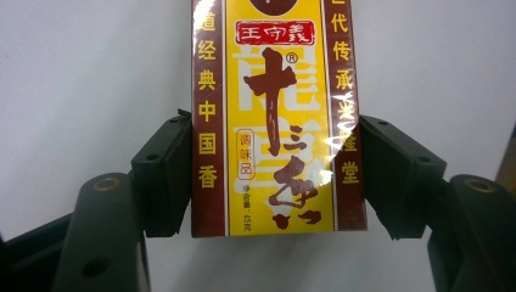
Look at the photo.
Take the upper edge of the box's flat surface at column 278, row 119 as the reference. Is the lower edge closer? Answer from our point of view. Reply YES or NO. YES
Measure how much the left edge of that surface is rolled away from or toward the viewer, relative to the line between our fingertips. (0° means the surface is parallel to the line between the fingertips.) toward by 3 degrees
